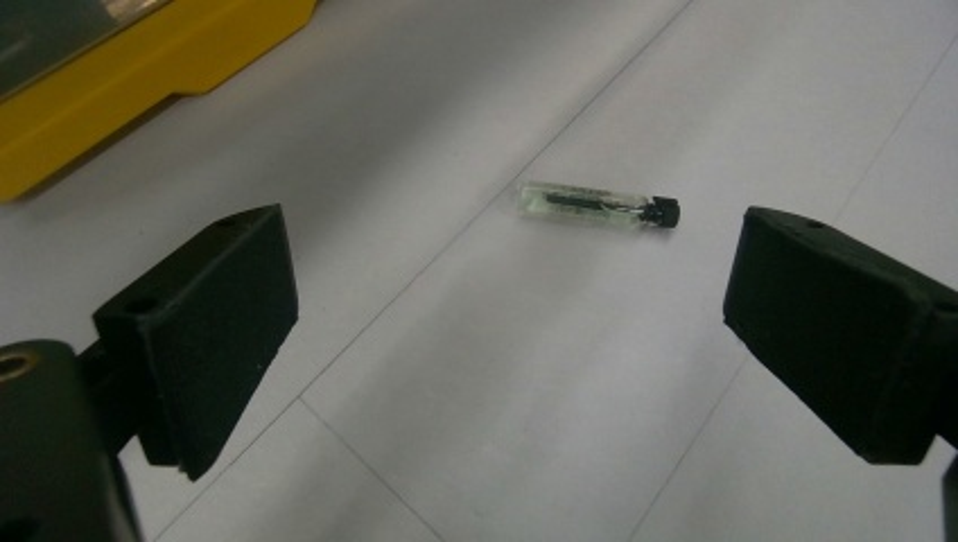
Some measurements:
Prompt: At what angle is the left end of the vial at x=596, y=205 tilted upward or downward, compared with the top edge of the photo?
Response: 7 degrees up.

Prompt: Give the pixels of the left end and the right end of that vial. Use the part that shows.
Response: x=519, y=196 and x=679, y=215

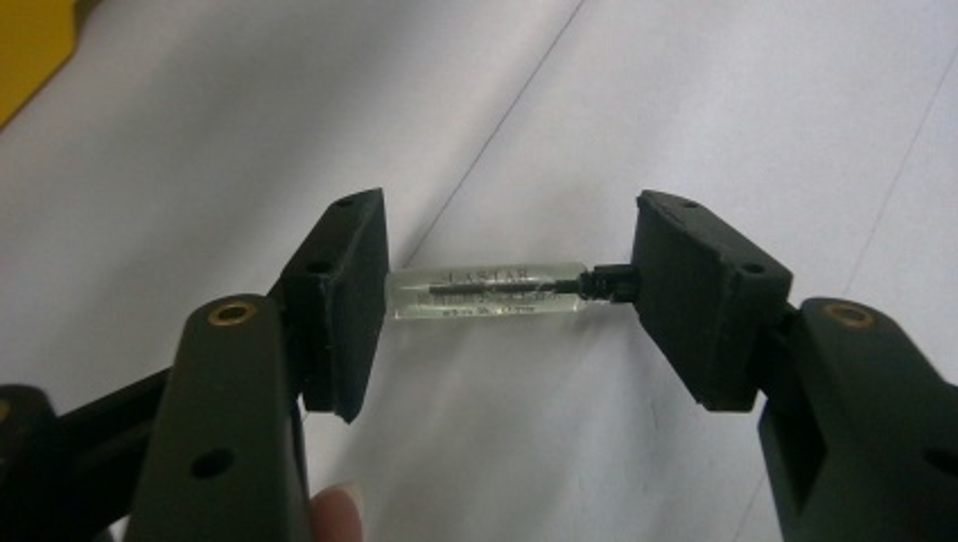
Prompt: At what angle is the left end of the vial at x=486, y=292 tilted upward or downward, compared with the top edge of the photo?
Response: 3 degrees down.

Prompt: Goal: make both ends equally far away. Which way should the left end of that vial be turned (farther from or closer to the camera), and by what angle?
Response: Turn it 2 degrees closer to the camera.

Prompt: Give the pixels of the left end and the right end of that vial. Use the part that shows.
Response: x=386, y=297 and x=587, y=287

